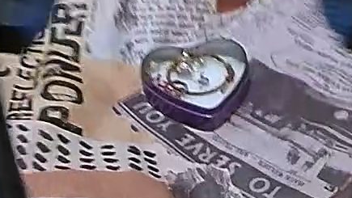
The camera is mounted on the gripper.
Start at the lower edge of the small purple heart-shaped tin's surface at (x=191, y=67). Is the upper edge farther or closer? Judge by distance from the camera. farther
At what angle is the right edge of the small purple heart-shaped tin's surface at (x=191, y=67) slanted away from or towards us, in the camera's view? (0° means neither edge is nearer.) towards us by 4°
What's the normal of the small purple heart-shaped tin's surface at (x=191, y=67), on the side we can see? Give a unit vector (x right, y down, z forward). [-0.06, -0.65, -0.76]
